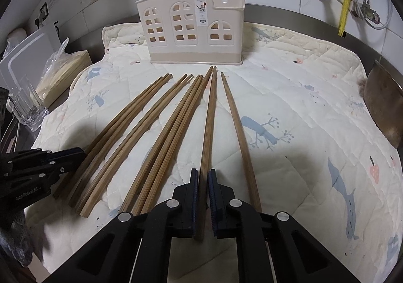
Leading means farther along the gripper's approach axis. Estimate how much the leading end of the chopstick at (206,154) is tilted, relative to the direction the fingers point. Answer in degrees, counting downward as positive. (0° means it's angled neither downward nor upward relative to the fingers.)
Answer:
-37
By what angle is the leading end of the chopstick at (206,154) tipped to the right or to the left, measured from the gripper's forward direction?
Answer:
Right by 7 degrees
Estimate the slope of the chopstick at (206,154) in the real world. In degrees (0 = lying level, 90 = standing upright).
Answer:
0 degrees
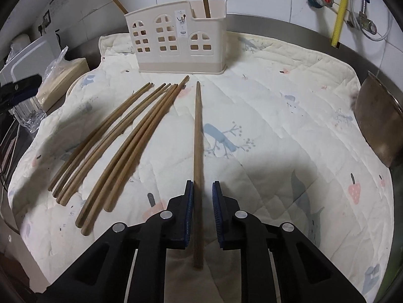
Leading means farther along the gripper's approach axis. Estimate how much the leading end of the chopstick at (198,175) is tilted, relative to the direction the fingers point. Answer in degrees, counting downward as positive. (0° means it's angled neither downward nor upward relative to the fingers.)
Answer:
-37
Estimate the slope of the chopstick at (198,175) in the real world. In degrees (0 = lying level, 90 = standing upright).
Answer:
1 degree
